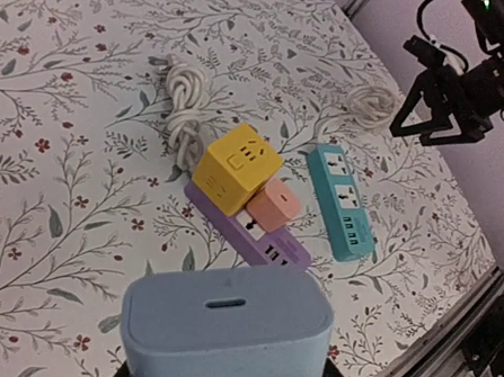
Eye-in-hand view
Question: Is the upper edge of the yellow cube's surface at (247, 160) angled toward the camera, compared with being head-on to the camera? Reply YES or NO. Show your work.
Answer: Normal (right, down, forward): [0.37, -0.46, -0.81]
Result: NO

